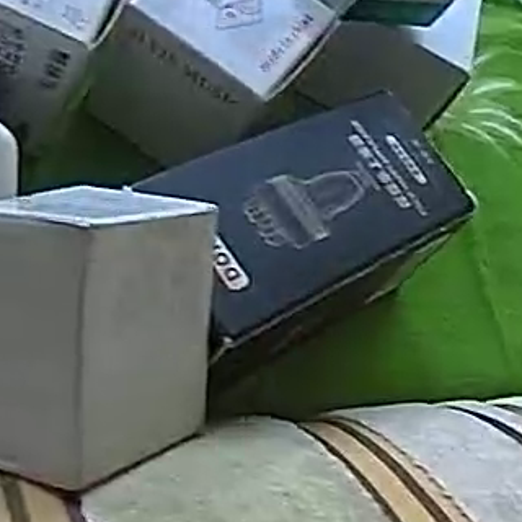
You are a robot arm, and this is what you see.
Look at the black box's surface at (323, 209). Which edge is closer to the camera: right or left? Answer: left
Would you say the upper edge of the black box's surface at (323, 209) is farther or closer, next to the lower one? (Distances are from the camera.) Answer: farther
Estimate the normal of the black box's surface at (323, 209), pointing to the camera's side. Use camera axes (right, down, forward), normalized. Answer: x=0.41, y=-0.49, z=-0.77
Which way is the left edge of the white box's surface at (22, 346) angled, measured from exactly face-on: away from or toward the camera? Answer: away
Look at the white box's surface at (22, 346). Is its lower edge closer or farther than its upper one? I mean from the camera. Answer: farther
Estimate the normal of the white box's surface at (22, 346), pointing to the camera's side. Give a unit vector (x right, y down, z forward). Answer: x=-0.43, y=0.10, z=-0.90
